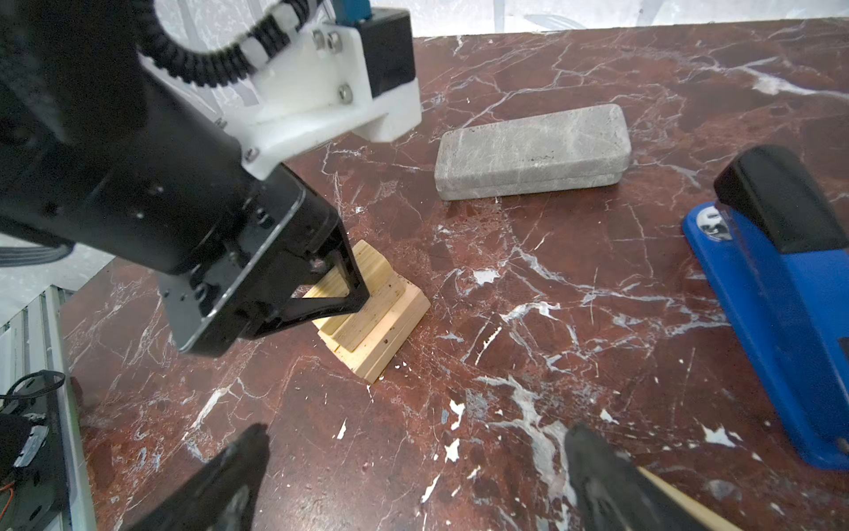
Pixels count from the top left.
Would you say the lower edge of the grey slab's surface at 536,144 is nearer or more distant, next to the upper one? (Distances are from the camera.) nearer
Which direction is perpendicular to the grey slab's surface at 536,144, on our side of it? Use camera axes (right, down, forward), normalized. (-0.29, -0.53, -0.79)
